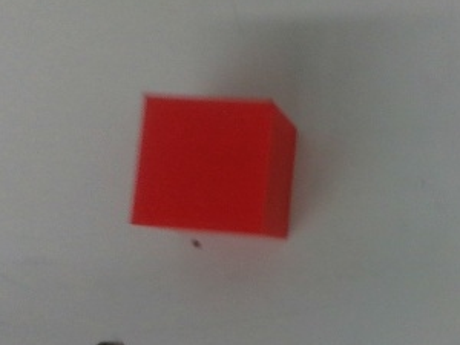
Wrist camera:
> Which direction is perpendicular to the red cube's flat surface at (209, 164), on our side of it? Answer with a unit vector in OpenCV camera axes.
x=-0.27, y=-0.09, z=-0.96
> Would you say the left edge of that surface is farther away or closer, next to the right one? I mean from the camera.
farther away
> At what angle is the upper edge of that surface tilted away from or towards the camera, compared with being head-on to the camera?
away from the camera by 6°
